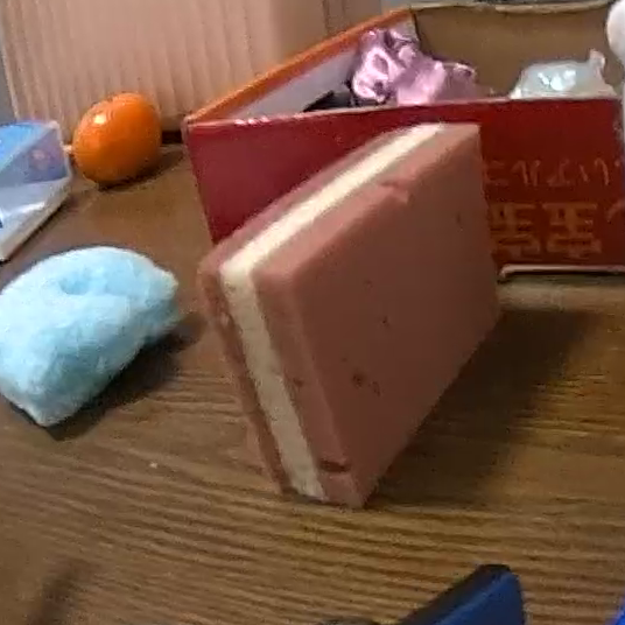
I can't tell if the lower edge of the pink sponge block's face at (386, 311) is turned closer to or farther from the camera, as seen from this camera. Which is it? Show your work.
Normal (right, down, forward): x=0.77, y=0.08, z=-0.63
Result: farther
